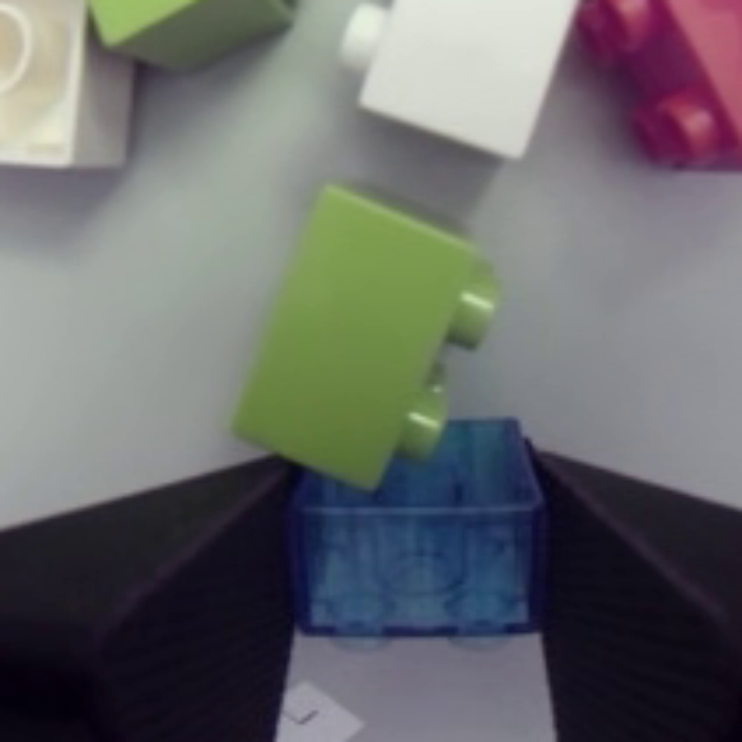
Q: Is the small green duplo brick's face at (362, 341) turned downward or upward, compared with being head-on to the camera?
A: Down
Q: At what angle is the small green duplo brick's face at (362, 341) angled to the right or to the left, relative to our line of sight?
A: Left by 6°
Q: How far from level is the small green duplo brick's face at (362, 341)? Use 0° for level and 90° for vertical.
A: 1°
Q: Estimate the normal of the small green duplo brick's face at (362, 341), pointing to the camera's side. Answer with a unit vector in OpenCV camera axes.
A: (-0.09, 0.24, -0.97)
